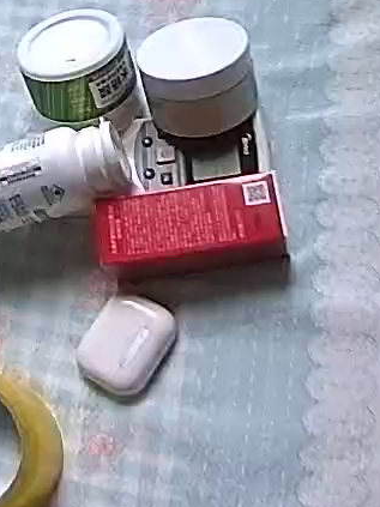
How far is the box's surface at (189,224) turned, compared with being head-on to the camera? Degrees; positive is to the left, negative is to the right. 9
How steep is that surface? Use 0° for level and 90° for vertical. 1 deg
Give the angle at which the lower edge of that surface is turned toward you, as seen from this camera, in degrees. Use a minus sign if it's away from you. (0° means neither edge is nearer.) 16
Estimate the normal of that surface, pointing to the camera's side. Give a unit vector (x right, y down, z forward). (-0.15, -0.24, -0.96)
